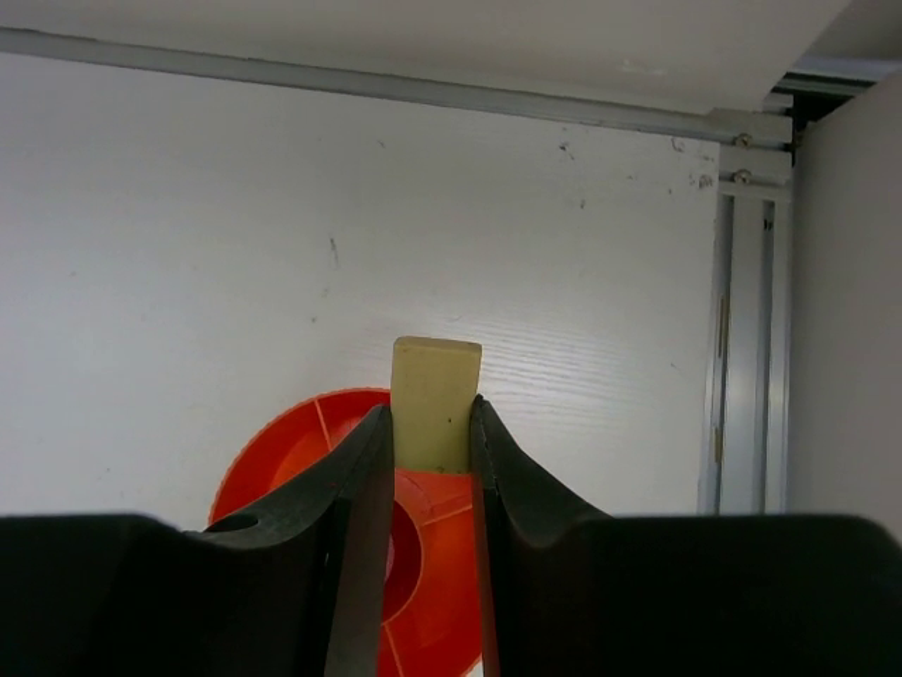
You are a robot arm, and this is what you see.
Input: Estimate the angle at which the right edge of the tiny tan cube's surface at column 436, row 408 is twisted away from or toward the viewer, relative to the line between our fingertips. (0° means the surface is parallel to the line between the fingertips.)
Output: 2 degrees away from the viewer
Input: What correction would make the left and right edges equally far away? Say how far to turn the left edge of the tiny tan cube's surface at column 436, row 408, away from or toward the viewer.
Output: 0 degrees
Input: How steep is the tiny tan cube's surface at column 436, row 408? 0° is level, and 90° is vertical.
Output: 15 degrees
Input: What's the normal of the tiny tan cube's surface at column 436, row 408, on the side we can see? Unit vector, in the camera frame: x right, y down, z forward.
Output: (0.02, 0.07, -1.00)
